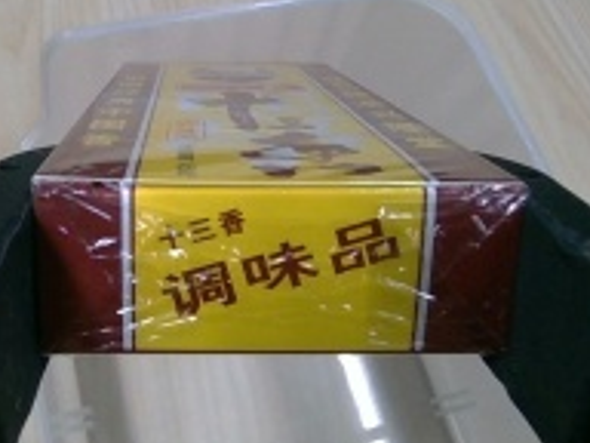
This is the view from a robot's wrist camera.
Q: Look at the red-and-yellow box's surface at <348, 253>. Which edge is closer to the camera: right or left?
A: Left
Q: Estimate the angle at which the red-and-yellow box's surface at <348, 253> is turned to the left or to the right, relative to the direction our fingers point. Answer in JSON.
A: {"direction": "right", "degrees": 3}
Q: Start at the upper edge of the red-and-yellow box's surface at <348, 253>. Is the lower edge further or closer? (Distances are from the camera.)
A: Further
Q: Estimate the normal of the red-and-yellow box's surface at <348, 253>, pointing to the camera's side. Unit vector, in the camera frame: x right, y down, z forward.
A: (0.20, 0.35, -0.91)
